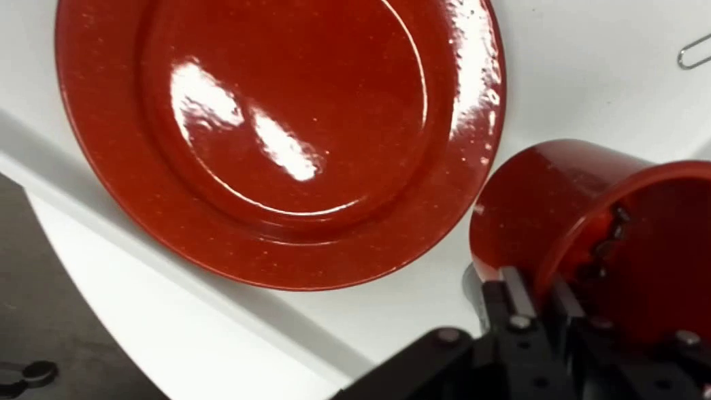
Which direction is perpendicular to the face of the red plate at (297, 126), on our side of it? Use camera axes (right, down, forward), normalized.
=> [-0.06, 0.34, -0.94]
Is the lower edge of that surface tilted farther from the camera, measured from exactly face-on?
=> Yes.
